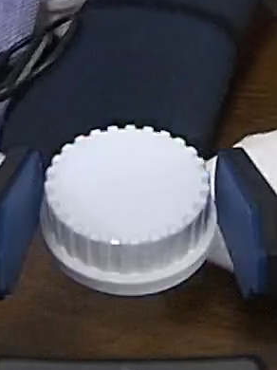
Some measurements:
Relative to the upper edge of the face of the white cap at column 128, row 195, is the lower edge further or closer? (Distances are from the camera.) closer
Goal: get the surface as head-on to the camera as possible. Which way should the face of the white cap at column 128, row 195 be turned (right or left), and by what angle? 0 degrees
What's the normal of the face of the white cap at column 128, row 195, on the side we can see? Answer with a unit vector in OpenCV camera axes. (0.01, -0.70, -0.71)
